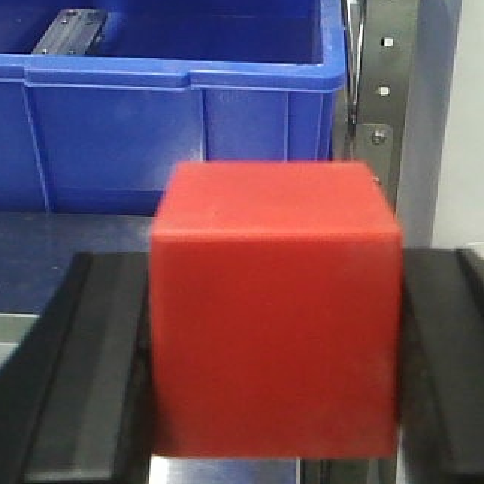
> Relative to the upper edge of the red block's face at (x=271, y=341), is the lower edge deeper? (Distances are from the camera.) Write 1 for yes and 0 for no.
1
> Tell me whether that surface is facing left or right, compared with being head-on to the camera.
Right.
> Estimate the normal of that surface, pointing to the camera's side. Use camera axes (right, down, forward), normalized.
[0.08, 0.56, -0.82]
